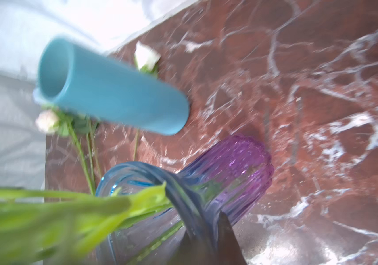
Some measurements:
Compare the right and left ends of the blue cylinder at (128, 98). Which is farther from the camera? Right
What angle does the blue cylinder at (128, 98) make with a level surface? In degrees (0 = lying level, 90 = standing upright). 87°
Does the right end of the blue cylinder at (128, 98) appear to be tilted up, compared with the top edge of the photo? No
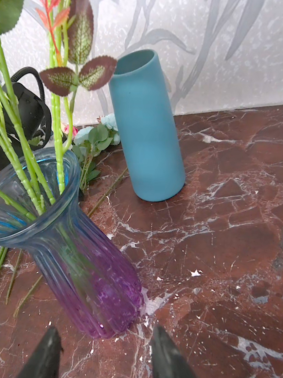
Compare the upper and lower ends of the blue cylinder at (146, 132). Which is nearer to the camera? Upper
